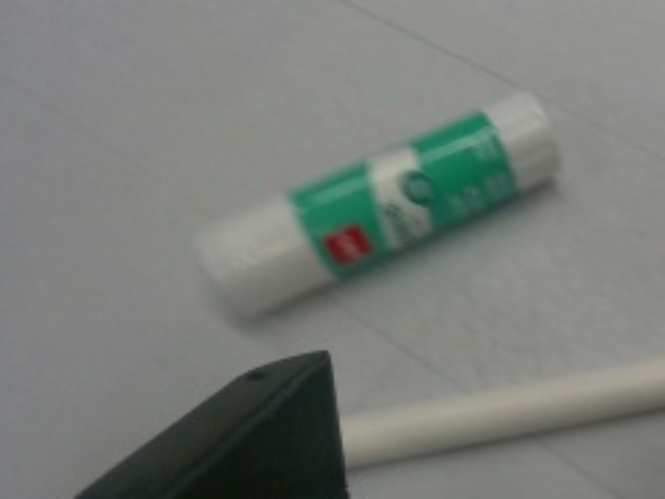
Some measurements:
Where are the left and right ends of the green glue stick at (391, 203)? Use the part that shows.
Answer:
(215, 283) and (551, 130)
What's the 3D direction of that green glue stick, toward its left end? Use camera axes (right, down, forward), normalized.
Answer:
(-0.88, 0.45, 0.16)
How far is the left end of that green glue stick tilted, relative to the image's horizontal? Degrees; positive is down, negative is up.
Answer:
25
